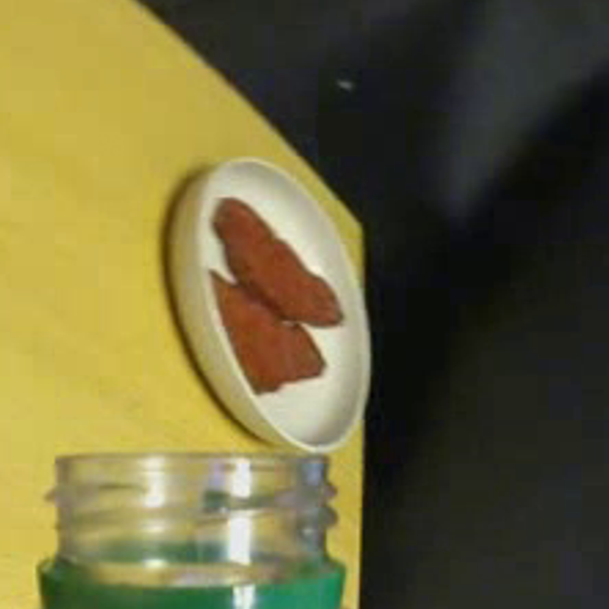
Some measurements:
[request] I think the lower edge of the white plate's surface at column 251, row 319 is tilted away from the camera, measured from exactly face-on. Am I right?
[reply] No
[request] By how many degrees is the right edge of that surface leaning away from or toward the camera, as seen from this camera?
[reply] Away by 57 degrees
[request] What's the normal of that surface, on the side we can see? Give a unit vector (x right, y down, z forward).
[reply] (0.85, -0.25, -0.47)
